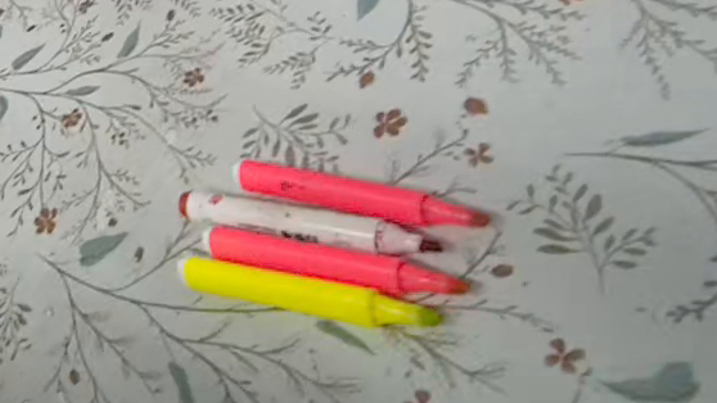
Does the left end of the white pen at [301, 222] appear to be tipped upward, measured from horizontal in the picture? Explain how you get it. Ends: left [179, 201]; right [437, 246]
Result: yes
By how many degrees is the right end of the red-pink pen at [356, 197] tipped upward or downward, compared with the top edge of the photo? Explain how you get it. Ends: right [490, 223]; left [237, 173]
Result: 11 deg down
